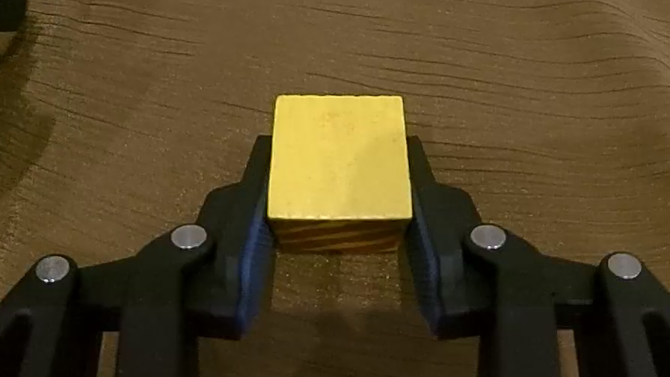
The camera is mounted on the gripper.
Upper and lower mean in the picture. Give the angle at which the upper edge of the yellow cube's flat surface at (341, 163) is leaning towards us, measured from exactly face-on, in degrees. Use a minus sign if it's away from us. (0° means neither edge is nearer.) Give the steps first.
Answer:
Normal (right, down, forward): x=-0.01, y=-0.34, z=-0.94
Result: -23
